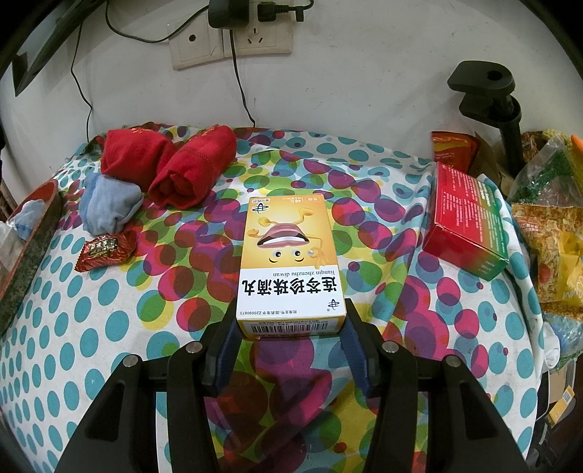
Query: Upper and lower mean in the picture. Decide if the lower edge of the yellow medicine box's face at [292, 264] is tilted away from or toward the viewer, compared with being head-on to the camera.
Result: Toward.
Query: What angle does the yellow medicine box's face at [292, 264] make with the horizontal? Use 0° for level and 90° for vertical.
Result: 1°.
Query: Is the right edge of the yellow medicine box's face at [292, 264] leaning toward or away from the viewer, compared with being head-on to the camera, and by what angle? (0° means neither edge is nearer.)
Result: 2° toward.
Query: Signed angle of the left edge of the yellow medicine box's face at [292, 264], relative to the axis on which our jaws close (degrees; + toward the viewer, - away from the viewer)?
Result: -2
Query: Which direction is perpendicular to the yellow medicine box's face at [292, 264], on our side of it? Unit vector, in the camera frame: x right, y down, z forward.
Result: [-0.03, -0.65, -0.76]
